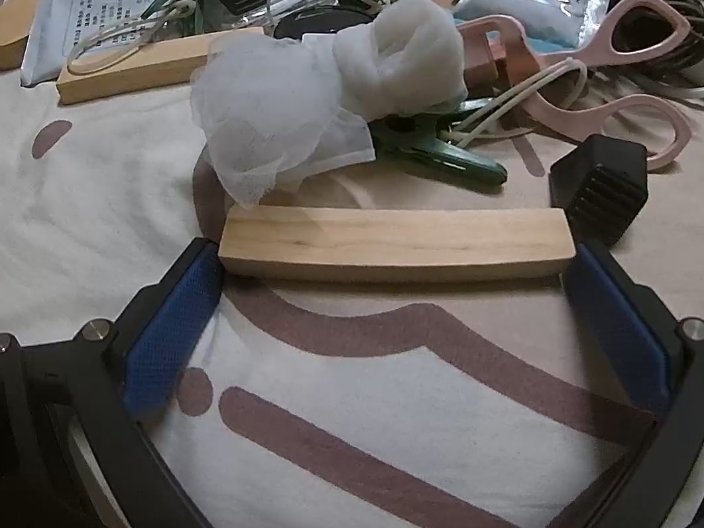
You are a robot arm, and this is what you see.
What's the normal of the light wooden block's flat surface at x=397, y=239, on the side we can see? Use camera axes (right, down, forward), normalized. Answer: (-0.04, -0.41, -0.91)
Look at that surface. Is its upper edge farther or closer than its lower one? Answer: farther
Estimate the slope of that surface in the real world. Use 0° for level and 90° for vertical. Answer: 3°
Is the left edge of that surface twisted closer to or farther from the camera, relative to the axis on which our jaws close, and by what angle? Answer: 2° closer
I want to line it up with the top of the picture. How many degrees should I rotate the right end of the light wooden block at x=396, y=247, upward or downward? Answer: 0°
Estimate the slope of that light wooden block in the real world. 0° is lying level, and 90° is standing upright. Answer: 3°
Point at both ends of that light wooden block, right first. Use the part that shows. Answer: x=574, y=241 and x=219, y=238
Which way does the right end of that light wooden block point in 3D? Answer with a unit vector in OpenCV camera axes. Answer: (1.00, 0.02, -0.06)
